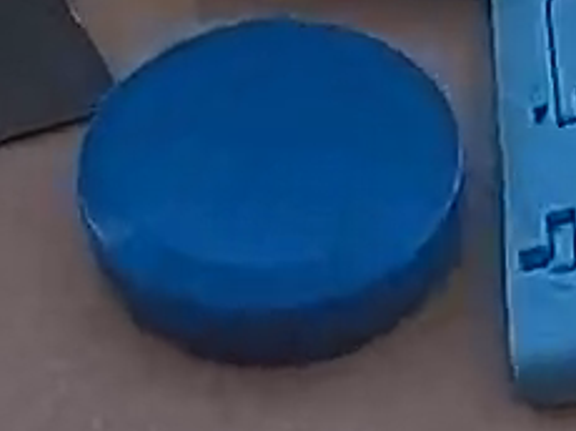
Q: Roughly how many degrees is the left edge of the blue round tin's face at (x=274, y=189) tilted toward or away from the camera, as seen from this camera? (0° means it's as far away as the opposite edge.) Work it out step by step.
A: Normal (right, down, forward): x=-0.10, y=-0.60, z=-0.80
Result: 8 degrees away from the camera.
